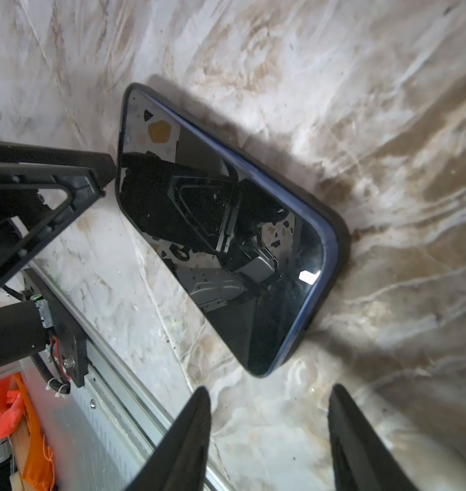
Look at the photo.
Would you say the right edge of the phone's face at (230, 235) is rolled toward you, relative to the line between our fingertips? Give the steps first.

Normal (right, down, forward): x=-0.74, y=0.15, z=-0.66
Line between the fingertips: x=0.99, y=0.00, z=-0.13
Result: yes

